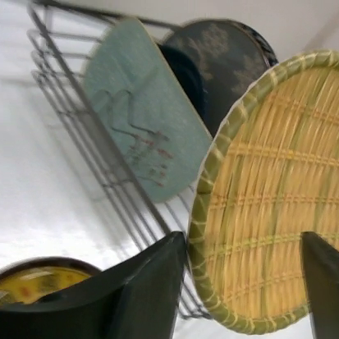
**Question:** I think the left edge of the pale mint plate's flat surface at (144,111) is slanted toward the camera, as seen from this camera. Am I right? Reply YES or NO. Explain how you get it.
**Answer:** Normal (right, down, forward): [-0.61, 0.13, -0.78]
Result: NO

